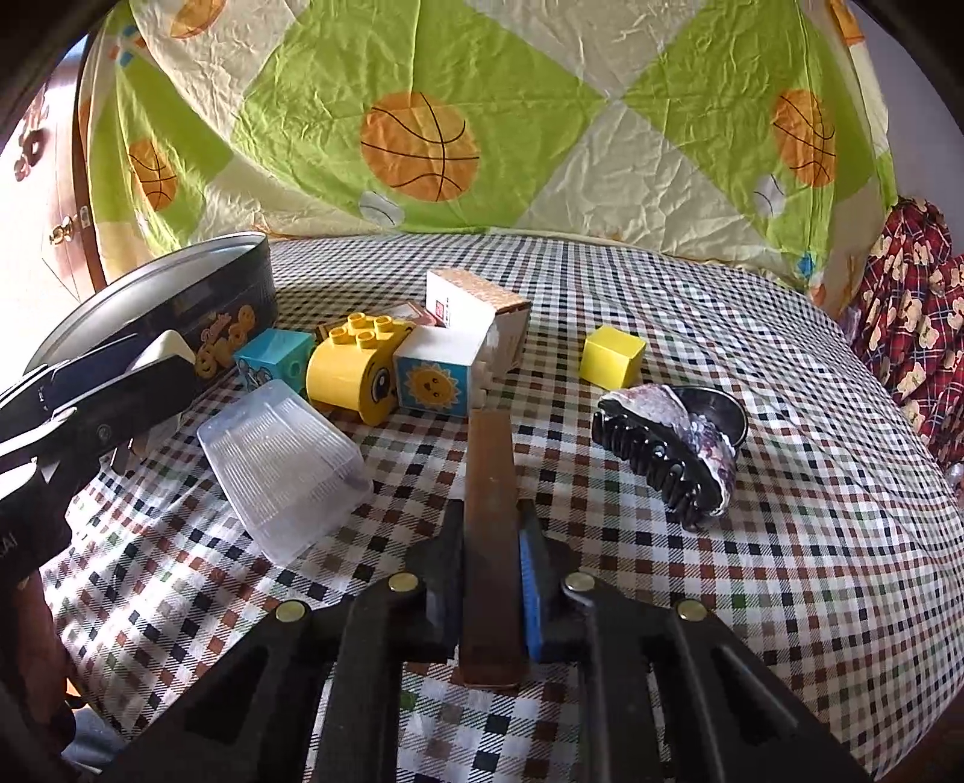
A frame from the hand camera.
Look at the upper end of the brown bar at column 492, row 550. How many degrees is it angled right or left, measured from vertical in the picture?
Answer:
1 degree left.
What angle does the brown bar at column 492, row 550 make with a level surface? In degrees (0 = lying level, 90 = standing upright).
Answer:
1 degree.
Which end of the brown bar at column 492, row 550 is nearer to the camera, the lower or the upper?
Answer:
Lower.
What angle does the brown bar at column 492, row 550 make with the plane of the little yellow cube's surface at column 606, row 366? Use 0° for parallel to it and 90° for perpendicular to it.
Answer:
47 degrees.
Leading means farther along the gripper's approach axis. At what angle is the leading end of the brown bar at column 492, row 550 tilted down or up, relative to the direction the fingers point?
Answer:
27 degrees up.
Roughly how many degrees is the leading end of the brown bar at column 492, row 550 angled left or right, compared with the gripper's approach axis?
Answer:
0 degrees.
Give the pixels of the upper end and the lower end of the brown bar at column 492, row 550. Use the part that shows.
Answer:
column 490, row 409 and column 493, row 689
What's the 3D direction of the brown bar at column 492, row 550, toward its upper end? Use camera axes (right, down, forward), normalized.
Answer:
[0.01, -0.61, 0.79]
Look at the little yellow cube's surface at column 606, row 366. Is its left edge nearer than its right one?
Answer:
No.
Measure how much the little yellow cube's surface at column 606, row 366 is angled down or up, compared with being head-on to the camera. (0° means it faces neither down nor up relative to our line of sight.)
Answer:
20 degrees down.
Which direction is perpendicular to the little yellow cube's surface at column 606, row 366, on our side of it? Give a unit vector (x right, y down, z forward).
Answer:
[-0.68, 0.36, -0.64]
